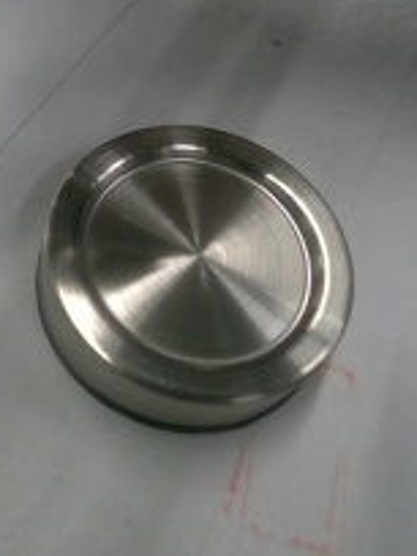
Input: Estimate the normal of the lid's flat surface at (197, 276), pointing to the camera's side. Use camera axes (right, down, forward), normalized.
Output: [0.28, -0.43, -0.86]
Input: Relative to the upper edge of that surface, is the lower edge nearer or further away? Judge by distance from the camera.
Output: Nearer
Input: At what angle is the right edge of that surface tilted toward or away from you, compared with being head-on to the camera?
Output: Away by 17°
